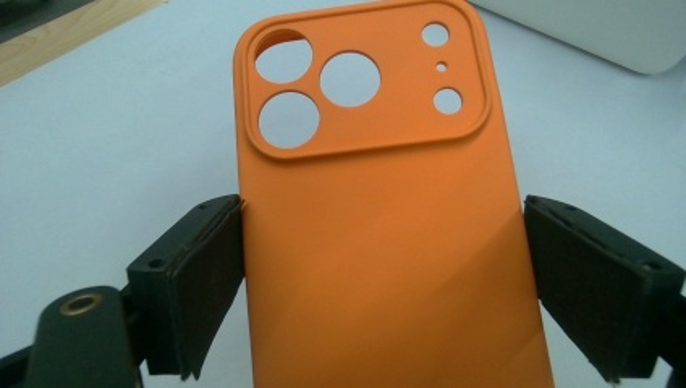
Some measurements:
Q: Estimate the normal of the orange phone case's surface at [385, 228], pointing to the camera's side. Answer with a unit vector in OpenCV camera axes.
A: [-0.05, -0.12, -0.99]
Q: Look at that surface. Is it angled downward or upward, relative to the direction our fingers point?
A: upward
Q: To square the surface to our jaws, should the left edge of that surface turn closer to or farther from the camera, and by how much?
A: turn it 3 deg closer to the camera
